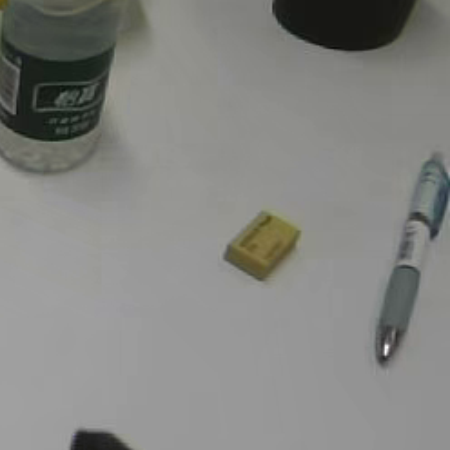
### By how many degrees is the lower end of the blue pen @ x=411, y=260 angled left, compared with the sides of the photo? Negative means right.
17

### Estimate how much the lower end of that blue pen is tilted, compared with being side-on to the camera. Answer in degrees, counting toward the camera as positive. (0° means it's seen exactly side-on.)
47

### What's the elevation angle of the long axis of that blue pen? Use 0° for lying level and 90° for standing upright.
0 degrees.

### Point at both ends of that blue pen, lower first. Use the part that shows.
x=379, y=363 and x=444, y=154

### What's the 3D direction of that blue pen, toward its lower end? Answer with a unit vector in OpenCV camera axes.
[-0.29, 0.65, -0.70]

